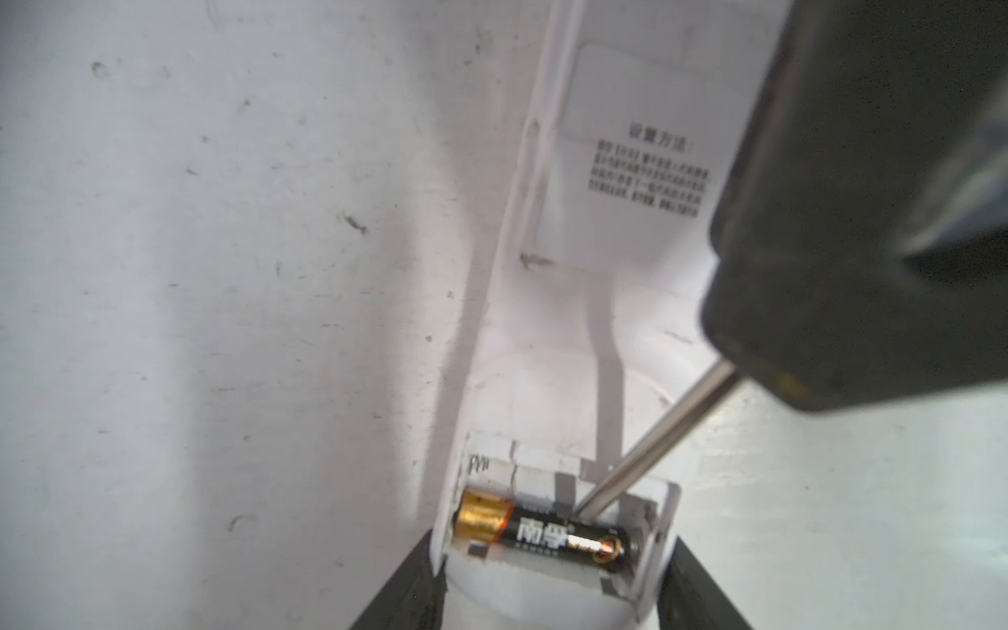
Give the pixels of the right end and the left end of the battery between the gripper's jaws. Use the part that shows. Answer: (630,557) and (456,507)
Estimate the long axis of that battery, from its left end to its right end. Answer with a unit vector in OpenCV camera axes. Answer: (0.96, 0.29, -0.04)
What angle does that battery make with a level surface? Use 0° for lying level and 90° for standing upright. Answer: 2°
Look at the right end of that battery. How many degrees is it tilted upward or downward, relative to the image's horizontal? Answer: 16° down
